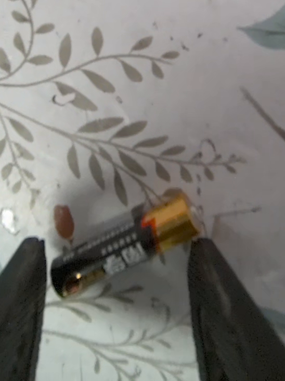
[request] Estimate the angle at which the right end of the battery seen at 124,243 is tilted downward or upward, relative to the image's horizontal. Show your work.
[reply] Ends: right 191,207; left 51,282
Result: Up by 28 degrees.
